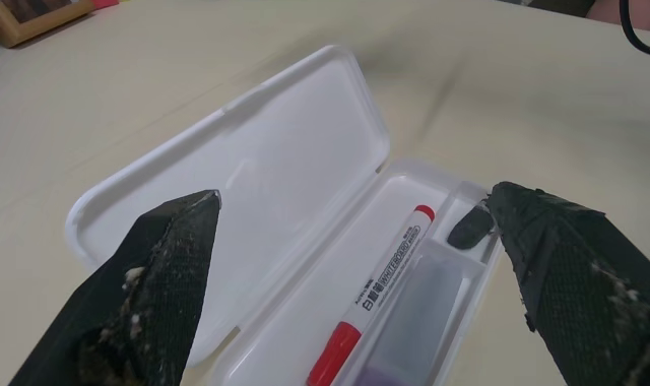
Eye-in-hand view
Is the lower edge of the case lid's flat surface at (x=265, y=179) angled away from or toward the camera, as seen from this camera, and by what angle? 4° toward the camera
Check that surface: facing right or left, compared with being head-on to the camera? right
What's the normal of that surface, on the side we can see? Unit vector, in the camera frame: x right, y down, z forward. [0.71, -0.04, -0.70]
